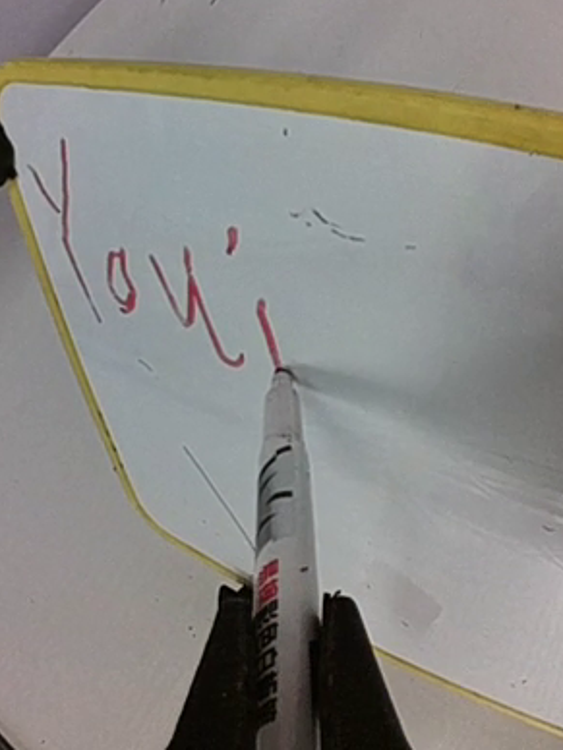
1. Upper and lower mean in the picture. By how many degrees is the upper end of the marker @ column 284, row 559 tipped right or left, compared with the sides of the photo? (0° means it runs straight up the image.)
0 degrees
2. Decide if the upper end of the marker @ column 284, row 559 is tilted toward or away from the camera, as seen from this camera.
away
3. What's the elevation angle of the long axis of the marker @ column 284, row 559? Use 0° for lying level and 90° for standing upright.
32 degrees
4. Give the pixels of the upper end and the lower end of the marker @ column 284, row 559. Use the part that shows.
column 282, row 370 and column 285, row 749
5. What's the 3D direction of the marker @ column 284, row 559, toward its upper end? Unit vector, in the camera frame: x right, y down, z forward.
[0.00, -0.51, 0.86]
